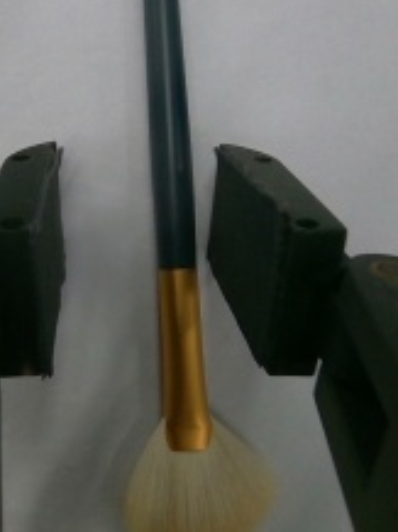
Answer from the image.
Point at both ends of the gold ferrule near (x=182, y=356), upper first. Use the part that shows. (x=175, y=269) and (x=190, y=450)
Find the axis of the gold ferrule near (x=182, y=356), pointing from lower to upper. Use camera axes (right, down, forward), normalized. [-0.08, -1.00, 0.01]
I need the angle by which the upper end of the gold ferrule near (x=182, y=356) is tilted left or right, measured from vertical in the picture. 5 degrees left
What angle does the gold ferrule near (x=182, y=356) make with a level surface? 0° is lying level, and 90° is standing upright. 4 degrees
